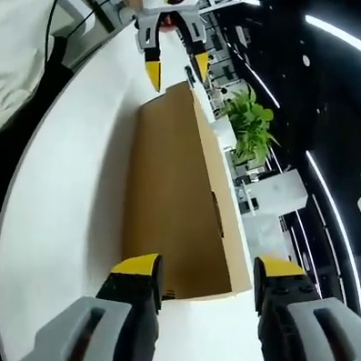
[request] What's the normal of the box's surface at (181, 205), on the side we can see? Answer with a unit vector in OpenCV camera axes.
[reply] (-0.50, -0.48, -0.72)
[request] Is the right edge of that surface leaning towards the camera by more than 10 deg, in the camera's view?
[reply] yes
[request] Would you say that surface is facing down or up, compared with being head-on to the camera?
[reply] up
